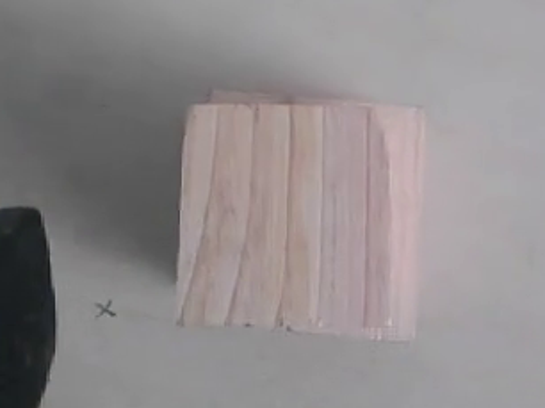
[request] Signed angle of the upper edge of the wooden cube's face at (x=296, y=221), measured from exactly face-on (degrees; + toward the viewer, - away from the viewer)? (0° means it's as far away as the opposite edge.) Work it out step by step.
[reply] Normal (right, down, forward): x=-0.12, y=-0.02, z=-0.99
Result: 0
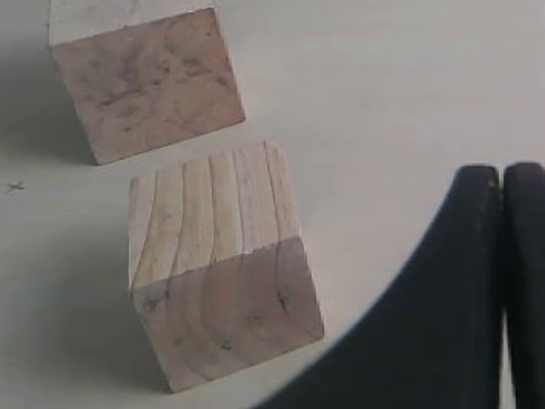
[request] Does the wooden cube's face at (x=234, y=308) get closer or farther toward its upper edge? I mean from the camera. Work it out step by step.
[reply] Normal (right, down, forward): x=0.17, y=0.64, z=-0.75
Result: closer
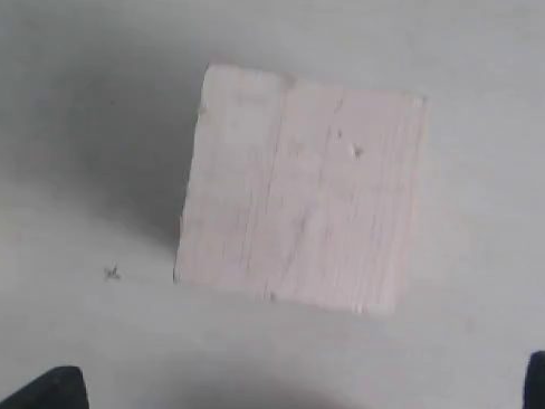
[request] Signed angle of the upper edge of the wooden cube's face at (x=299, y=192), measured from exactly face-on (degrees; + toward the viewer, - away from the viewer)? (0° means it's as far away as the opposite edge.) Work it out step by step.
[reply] Normal (right, down, forward): x=-0.04, y=-0.10, z=-0.99
Result: -7
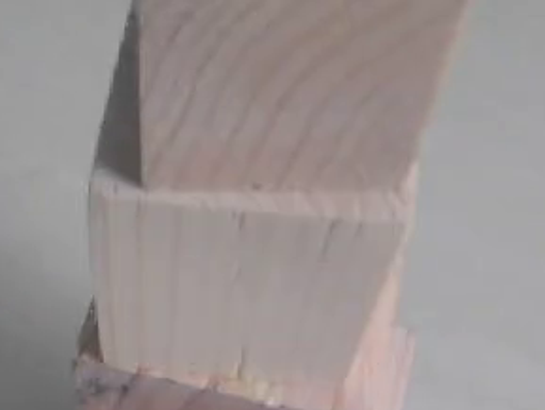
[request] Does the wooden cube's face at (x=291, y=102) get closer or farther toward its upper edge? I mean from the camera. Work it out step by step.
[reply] Normal (right, down, forward): x=-0.01, y=0.74, z=-0.67
Result: closer
